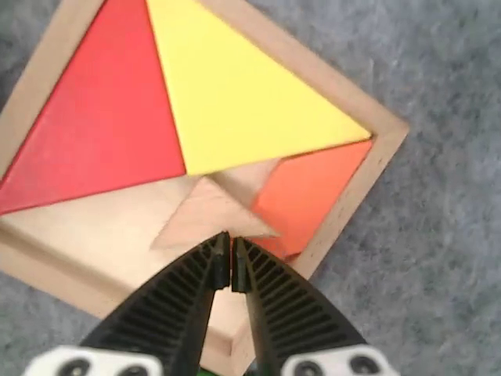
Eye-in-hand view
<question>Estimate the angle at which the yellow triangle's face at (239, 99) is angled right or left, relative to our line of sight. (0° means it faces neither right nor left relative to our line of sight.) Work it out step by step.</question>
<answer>Normal (right, down, forward): x=0.10, y=0.16, z=-0.98
Result: 4° right</answer>
